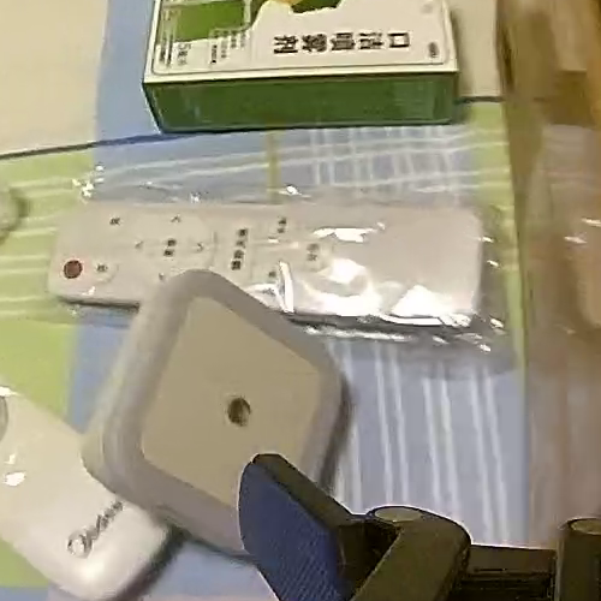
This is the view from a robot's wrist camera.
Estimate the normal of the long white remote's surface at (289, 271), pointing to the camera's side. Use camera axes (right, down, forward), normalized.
[-0.18, -0.43, -0.89]
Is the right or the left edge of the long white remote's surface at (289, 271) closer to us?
right
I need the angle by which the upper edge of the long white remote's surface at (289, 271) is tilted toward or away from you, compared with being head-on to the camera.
away by 28 degrees
